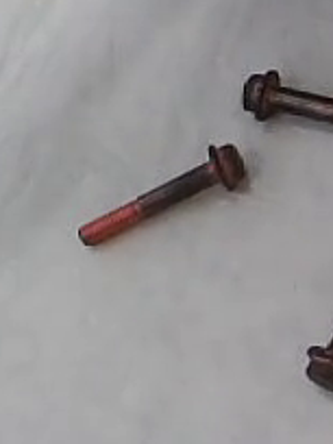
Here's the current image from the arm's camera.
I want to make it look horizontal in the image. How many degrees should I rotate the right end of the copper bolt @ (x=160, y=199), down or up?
turn it 28 deg down
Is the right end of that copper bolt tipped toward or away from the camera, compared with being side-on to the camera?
toward the camera
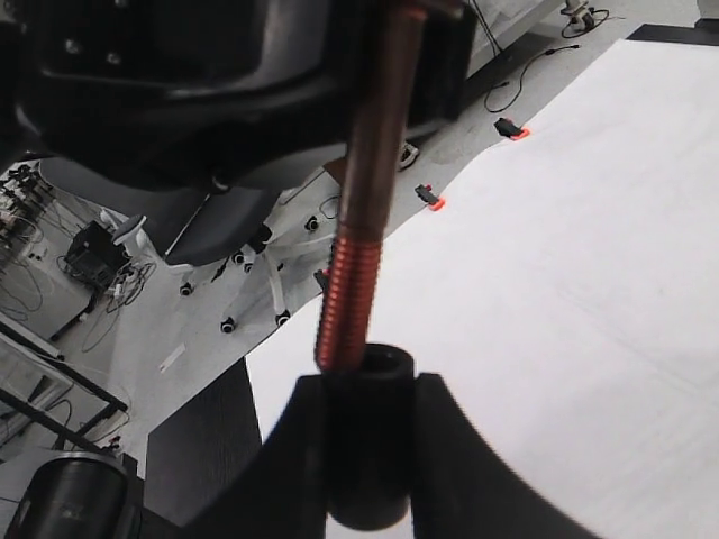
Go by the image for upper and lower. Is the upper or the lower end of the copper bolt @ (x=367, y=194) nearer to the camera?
the upper end
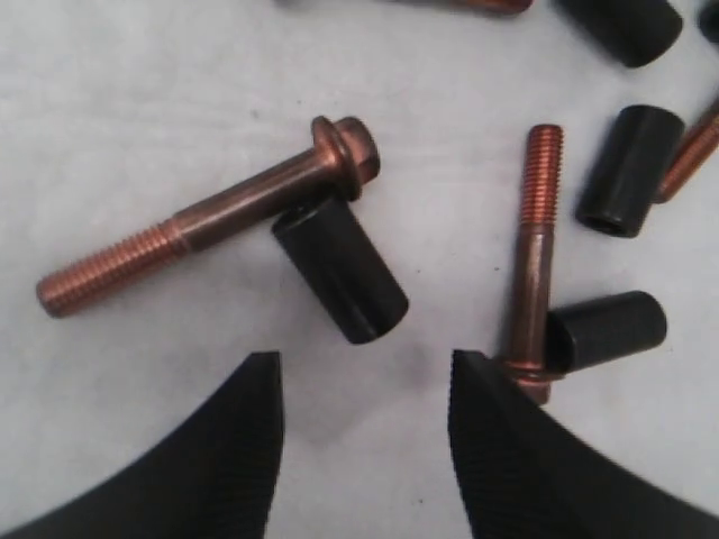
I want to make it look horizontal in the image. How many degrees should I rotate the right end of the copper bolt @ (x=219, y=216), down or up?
turn it 27 deg down
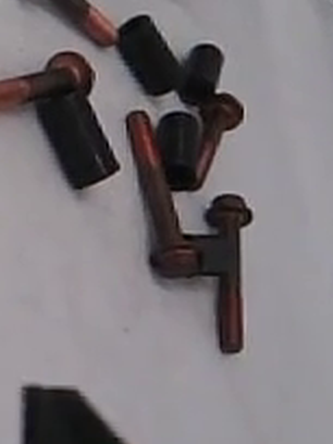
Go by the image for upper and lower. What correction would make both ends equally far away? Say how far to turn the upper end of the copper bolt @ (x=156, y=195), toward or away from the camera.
turn it 31 deg toward the camera
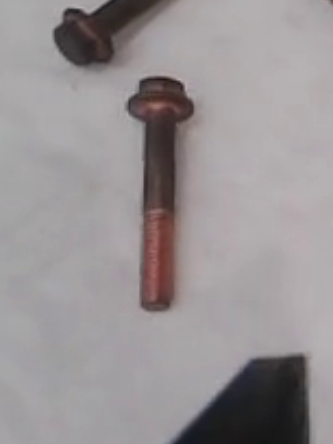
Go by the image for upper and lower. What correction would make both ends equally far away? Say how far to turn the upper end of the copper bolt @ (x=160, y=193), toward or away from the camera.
turn it 25 deg toward the camera
